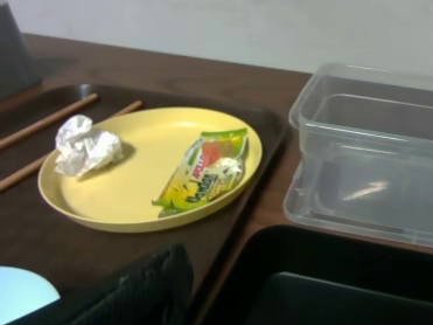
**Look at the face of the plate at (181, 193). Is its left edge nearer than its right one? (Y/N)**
N

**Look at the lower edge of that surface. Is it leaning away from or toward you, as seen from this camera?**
Toward.

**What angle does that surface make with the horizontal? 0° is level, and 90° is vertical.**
5°.

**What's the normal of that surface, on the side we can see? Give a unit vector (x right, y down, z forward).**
[-0.18, -0.81, -0.56]

